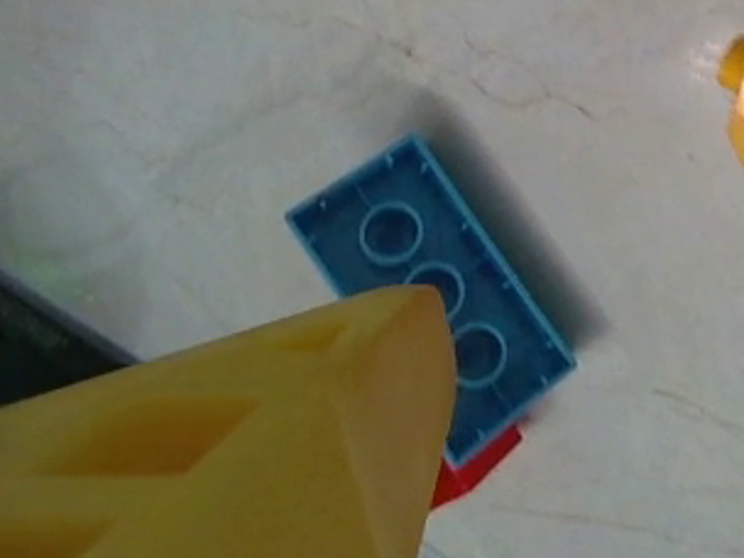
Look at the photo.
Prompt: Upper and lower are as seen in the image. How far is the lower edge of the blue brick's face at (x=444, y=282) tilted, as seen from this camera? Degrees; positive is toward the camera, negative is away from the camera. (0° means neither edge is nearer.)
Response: 3

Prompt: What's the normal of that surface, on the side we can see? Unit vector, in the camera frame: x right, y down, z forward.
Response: (-0.05, -0.06, -1.00)

